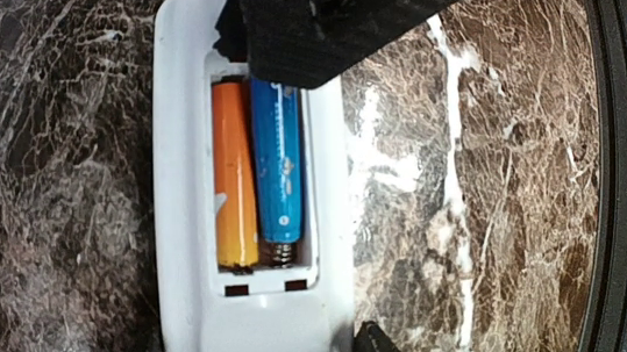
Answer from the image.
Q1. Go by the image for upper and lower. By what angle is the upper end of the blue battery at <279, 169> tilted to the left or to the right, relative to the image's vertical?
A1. 3° to the left

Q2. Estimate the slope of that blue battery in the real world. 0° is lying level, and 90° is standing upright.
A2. 7°

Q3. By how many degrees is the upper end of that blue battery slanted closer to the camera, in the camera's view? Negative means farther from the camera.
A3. 1

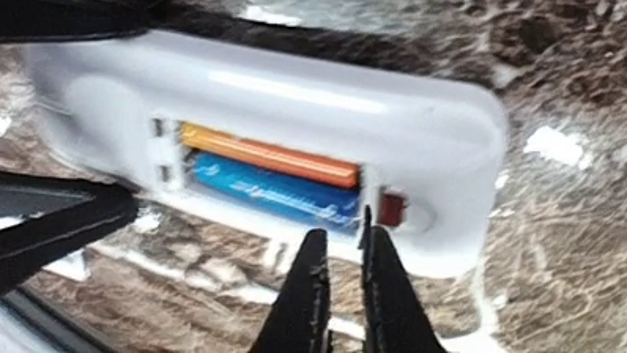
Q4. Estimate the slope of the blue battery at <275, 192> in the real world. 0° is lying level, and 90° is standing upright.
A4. 2°

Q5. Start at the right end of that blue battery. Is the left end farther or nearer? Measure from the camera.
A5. farther

